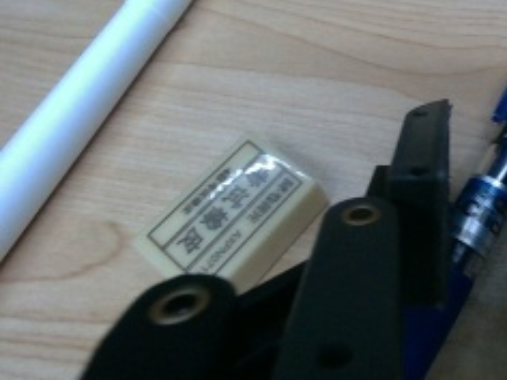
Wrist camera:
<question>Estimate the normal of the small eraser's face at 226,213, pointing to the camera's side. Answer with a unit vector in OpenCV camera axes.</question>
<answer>(-0.33, -0.34, -0.88)</answer>
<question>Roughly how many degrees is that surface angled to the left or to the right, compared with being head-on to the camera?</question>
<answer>to the left by 23°</answer>
